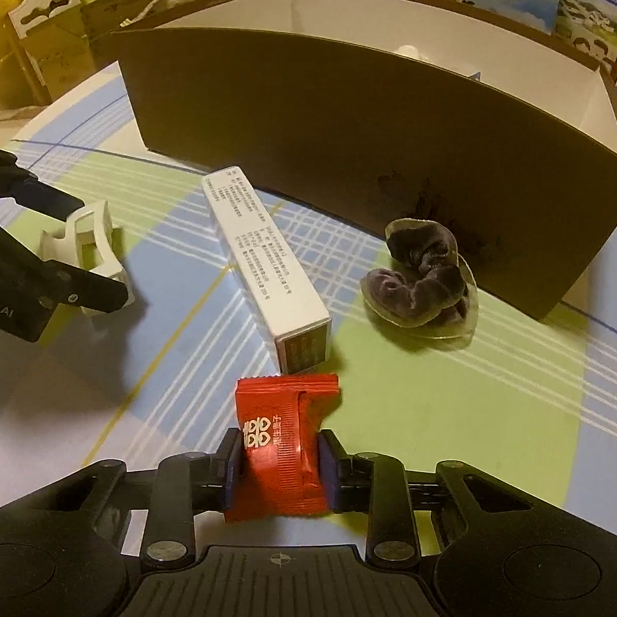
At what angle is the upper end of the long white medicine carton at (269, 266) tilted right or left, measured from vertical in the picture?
left by 29°

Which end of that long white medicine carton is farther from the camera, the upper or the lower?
upper

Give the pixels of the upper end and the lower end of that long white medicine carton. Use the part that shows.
(216, 170) and (321, 363)

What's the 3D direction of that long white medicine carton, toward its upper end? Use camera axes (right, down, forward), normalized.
x=-0.42, y=-0.75, z=0.50

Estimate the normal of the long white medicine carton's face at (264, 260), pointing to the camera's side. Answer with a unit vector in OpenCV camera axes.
x=0.00, y=-0.58, z=-0.82

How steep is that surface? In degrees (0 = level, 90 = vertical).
1°

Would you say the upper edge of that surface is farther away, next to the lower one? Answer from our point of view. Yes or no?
yes

